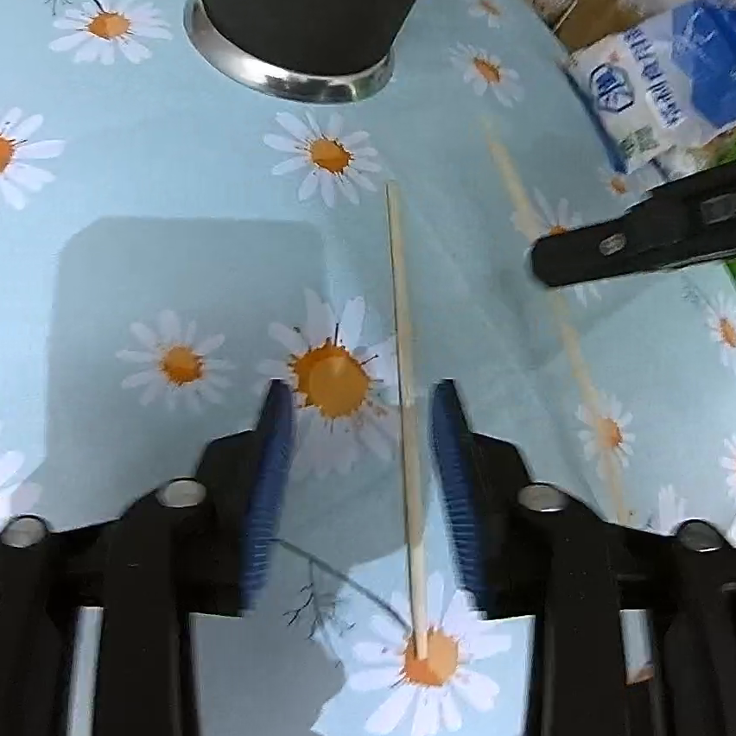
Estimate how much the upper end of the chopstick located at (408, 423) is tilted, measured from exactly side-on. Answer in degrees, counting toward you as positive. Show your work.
Ends: upper (391, 181); lower (419, 661)
Axis, lower to upper (right, down, forward): (-0.03, -0.94, 0.34)
Result: -17
